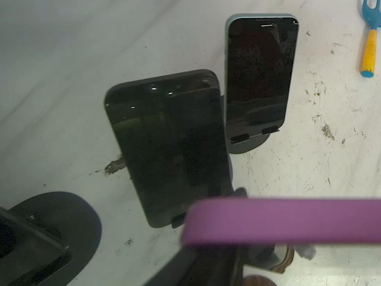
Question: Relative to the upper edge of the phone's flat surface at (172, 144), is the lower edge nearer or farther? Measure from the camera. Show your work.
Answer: Normal (right, down, forward): x=0.17, y=0.64, z=-0.75
Result: farther

